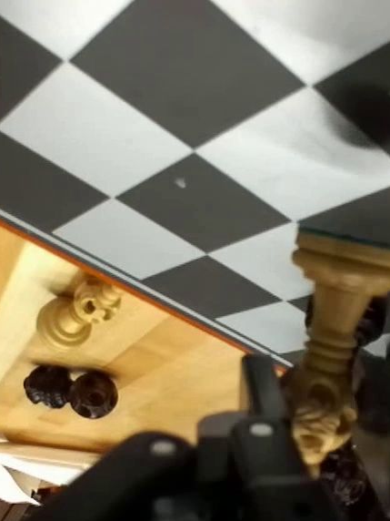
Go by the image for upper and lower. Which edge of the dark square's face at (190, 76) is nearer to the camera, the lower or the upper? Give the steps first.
Normal (right, down, forward): [-0.20, 0.87, -0.45]
Result: The upper edge.

